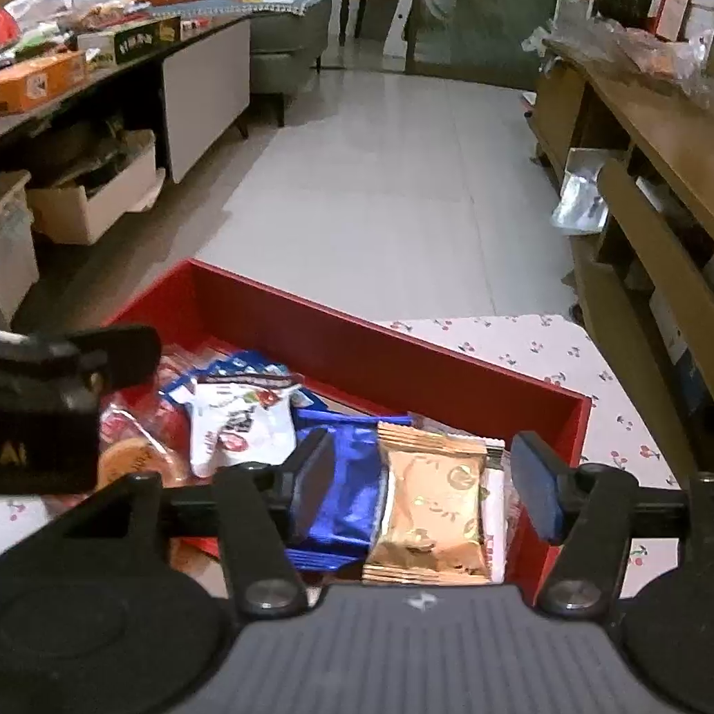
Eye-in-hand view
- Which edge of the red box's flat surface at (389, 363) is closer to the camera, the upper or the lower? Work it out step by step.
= Normal (right, down, forward): x=-0.44, y=0.59, z=-0.68
Result: upper
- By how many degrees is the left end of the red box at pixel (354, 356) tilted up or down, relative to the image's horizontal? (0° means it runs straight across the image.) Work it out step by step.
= Ends: left (126, 270); right (586, 433)
Result: 20° up
